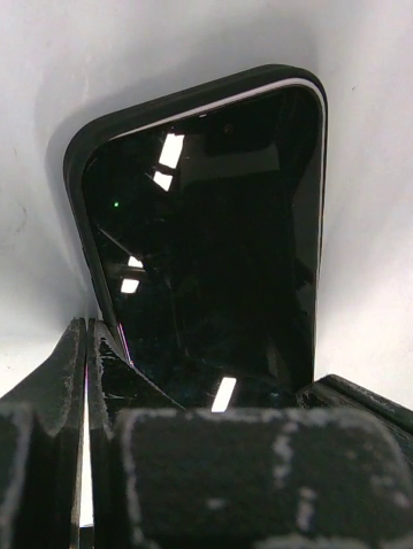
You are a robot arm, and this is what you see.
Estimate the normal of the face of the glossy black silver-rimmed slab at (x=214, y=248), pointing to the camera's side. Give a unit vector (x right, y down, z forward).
(0.46, 0.46, -0.76)
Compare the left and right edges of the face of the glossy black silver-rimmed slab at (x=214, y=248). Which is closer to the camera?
The left edge.
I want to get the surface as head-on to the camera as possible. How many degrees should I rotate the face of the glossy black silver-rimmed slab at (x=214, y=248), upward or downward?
Turn it upward by 28°.
